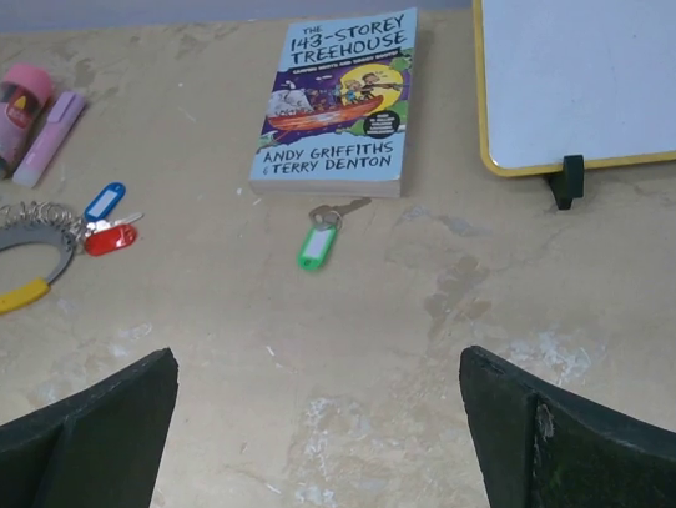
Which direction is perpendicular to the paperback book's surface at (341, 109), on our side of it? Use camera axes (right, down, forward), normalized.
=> x=-0.17, y=-0.49, z=-0.85
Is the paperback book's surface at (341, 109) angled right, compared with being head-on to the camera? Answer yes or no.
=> No.
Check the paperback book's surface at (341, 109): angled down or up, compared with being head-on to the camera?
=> Up.
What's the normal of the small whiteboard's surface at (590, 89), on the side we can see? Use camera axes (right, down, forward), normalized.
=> x=-0.09, y=0.07, z=-0.99
